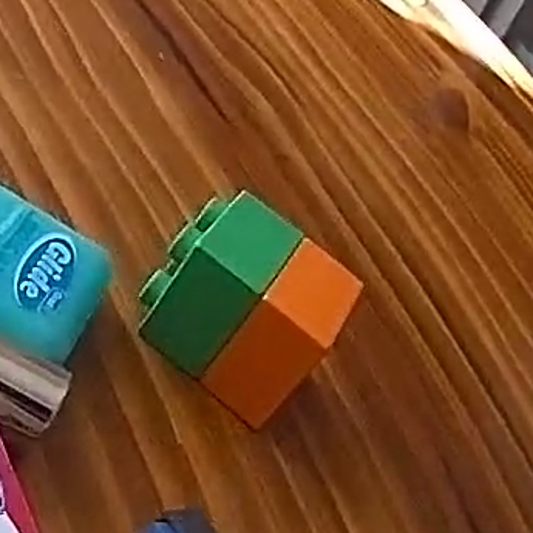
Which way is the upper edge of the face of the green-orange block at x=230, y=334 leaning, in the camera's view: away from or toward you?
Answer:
toward me
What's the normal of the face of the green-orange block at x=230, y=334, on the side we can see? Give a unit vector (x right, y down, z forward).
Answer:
[-0.34, 0.42, -0.84]
